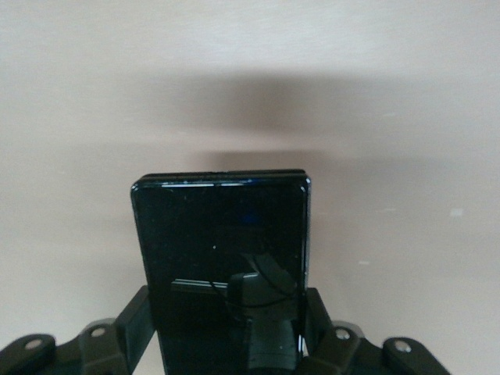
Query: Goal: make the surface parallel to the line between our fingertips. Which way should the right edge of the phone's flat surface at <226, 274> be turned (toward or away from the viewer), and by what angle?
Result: turn it away from the viewer by 3°
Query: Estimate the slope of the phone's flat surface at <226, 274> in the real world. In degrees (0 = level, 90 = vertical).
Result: 4°
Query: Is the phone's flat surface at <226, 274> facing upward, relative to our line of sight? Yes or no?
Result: no
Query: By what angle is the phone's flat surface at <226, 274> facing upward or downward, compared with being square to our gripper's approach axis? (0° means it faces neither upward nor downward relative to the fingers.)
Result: downward by 11°
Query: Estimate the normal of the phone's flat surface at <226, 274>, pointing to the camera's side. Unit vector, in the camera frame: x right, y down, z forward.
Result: [-0.04, 0.31, -0.95]
